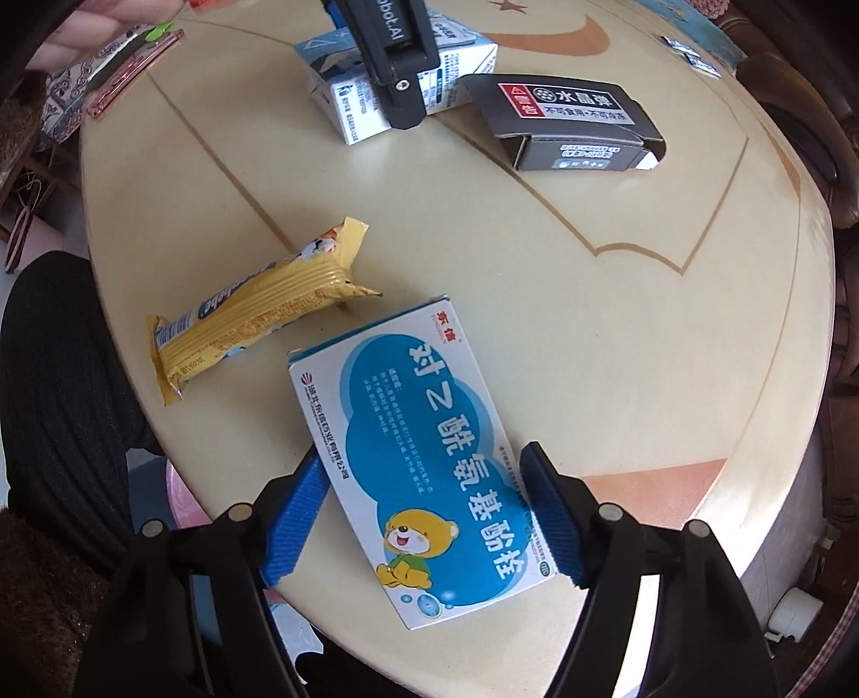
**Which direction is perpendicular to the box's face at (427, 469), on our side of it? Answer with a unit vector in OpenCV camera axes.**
[0.00, -0.17, -0.99]

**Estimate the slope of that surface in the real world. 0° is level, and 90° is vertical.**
3 degrees

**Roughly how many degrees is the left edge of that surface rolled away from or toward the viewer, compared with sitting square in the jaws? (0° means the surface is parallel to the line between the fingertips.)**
1 degree away

